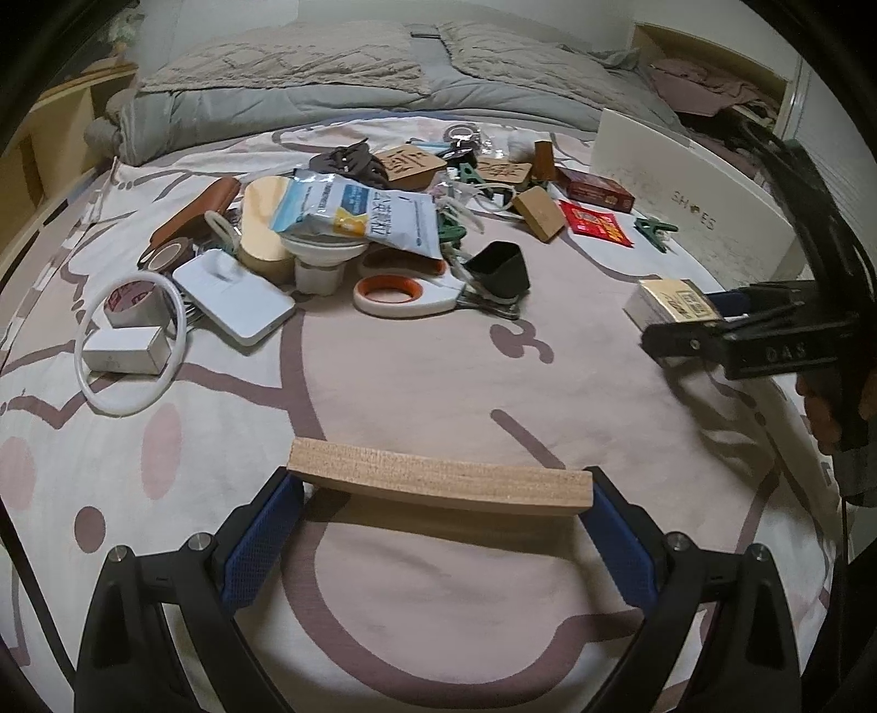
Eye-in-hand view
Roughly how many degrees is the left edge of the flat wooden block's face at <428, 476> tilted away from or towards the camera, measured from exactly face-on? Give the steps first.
Normal (right, down, forward): [0.02, -0.55, -0.83]
Result: 0 degrees
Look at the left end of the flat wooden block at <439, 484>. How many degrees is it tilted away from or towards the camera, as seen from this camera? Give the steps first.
Ends: left <288, 457>; right <591, 496>
Axis, right to left (right, down, forward): [-0.99, -0.12, 0.05]
Result: 0 degrees
